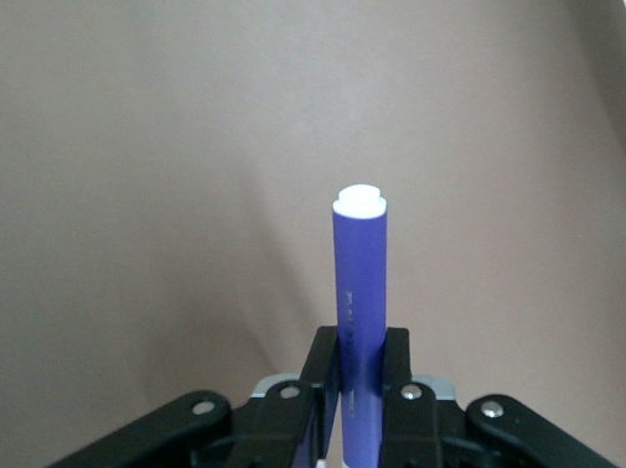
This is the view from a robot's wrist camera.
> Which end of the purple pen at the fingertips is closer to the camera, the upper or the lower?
The upper end
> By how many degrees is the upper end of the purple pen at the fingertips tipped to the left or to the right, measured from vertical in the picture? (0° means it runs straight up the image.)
0 deg
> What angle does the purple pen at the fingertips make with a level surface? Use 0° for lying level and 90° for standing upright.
17 deg
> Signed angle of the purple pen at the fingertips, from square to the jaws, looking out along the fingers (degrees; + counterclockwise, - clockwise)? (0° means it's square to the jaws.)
-2
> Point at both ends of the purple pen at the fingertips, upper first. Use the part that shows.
[360, 185] and [361, 467]
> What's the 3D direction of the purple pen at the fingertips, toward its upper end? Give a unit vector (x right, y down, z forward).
(-0.04, -0.90, -0.43)
